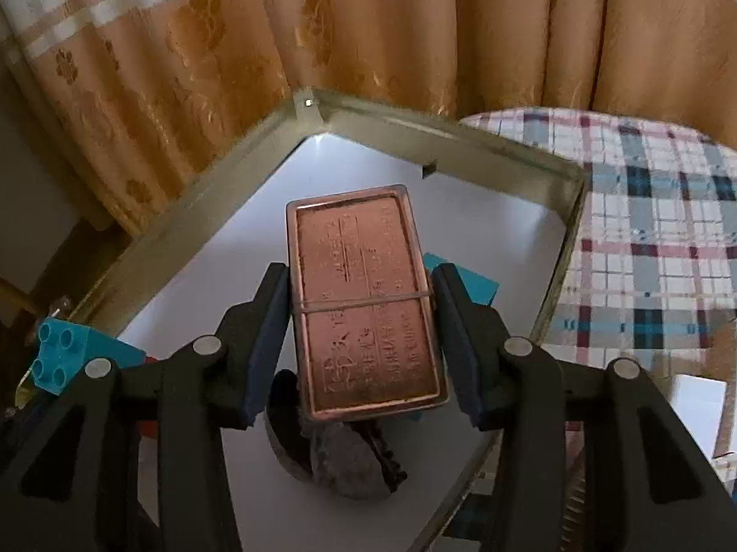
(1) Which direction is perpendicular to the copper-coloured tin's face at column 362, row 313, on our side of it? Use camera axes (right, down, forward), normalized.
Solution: [-0.03, -0.33, -0.94]
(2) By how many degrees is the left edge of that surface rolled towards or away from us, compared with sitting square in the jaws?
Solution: Away from us by 3 degrees.
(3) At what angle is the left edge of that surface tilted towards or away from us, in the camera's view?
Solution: Away from us by 3 degrees.
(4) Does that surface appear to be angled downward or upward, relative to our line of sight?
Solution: Upward.
